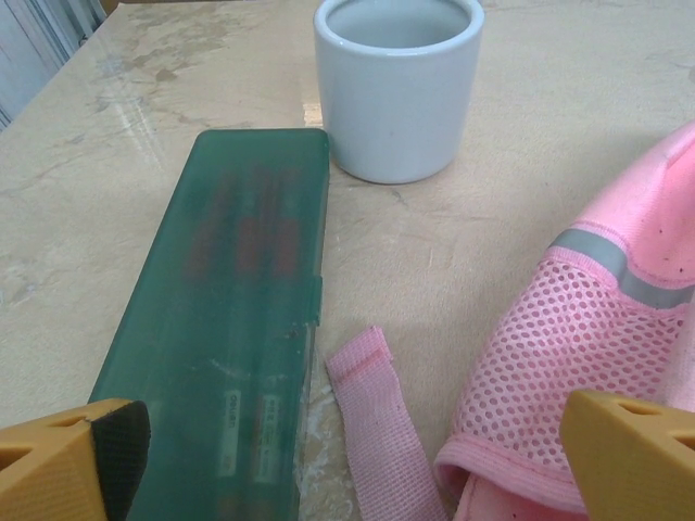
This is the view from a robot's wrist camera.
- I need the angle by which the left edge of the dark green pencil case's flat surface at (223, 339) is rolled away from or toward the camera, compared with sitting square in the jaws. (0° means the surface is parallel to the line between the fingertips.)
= 2° toward the camera
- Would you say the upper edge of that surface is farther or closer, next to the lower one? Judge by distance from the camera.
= Farther
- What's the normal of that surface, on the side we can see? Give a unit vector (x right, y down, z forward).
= x=0.03, y=-0.59, z=-0.80
